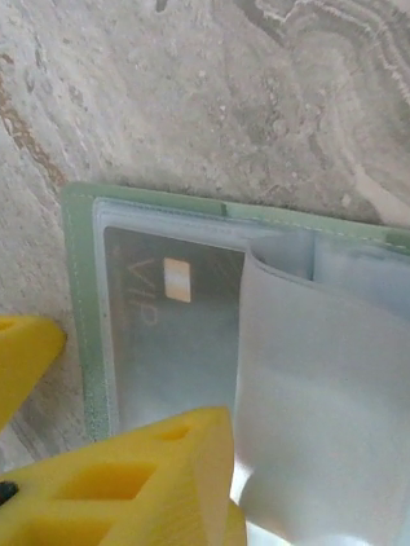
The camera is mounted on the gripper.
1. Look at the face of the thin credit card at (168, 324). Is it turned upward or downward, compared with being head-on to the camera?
Downward.
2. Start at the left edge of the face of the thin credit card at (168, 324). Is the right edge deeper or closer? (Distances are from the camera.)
Closer.
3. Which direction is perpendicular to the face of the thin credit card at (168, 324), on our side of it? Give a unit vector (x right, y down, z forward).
[-0.65, 0.28, -0.71]
